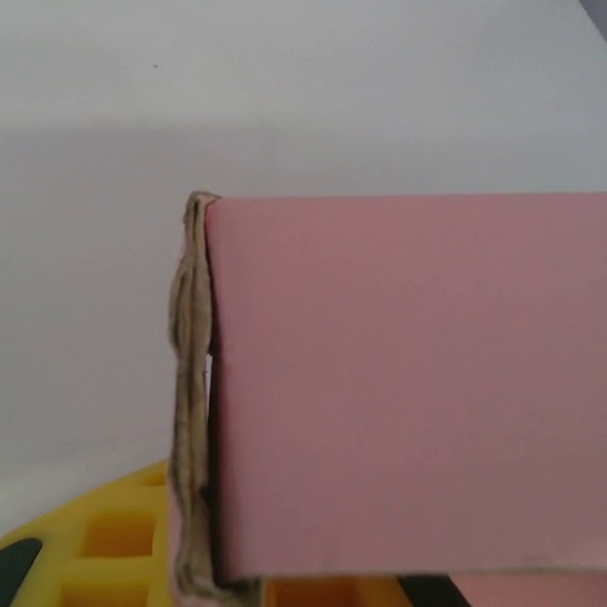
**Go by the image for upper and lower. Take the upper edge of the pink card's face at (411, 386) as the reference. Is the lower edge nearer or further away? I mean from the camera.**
nearer

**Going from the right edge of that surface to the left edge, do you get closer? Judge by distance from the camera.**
yep

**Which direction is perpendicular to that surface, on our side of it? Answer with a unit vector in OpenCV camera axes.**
[0.21, -0.38, -0.90]

